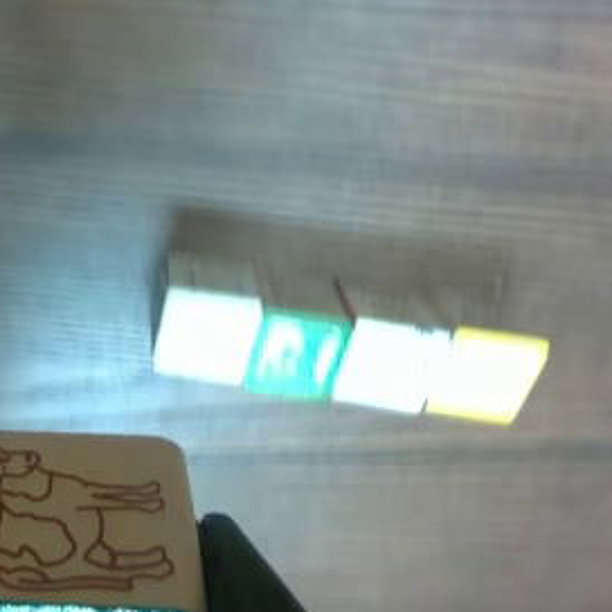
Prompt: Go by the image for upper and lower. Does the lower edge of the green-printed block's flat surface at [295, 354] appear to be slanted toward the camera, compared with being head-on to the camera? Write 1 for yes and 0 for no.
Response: 0

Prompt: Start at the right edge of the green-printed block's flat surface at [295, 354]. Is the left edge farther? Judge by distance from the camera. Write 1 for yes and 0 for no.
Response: 0

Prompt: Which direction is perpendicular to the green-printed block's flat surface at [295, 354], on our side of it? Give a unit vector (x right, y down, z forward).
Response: [0.19, 0.49, -0.85]

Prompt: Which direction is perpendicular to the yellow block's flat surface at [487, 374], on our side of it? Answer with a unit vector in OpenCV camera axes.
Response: [0.19, 0.48, -0.86]

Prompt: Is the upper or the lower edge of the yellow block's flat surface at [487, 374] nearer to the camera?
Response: the upper edge

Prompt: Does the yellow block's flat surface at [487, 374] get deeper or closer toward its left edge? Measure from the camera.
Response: closer

